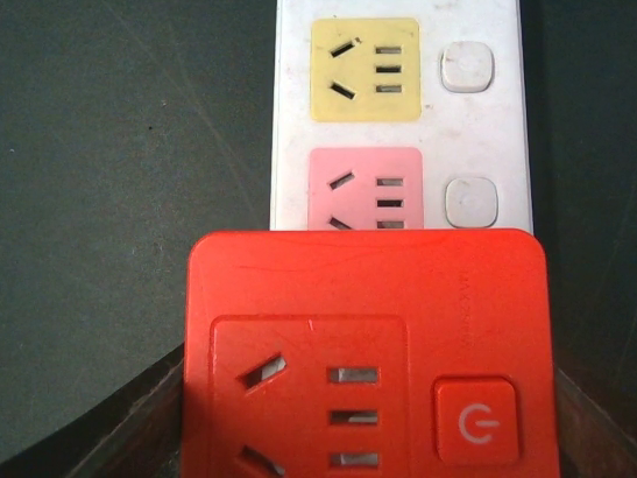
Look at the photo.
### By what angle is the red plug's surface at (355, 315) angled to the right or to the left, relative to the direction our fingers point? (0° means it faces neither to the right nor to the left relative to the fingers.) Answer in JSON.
{"direction": "left", "degrees": 1}

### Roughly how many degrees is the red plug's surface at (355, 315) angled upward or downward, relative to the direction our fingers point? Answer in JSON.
{"direction": "up", "degrees": 36}

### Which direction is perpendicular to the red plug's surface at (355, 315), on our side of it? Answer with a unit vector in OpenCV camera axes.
[-0.12, -0.08, -0.99]

